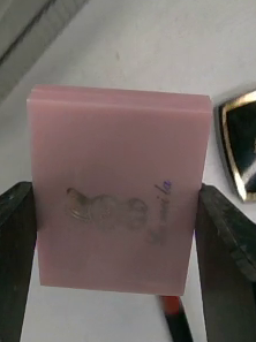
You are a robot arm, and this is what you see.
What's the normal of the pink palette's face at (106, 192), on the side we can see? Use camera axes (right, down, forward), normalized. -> [-0.04, 0.51, -0.86]
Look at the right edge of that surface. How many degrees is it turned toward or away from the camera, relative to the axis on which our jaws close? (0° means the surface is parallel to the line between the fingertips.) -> toward by 1°
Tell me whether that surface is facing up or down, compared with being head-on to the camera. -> down
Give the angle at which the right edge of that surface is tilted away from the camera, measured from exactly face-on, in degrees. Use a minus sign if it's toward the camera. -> -6
